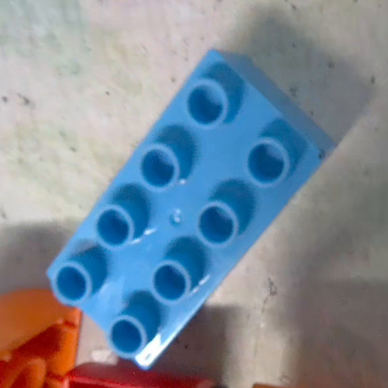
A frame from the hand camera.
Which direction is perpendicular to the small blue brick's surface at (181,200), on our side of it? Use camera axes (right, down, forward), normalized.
[-0.43, 0.22, -0.88]
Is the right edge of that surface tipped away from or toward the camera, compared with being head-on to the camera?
toward the camera
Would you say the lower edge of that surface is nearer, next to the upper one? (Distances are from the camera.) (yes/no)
no
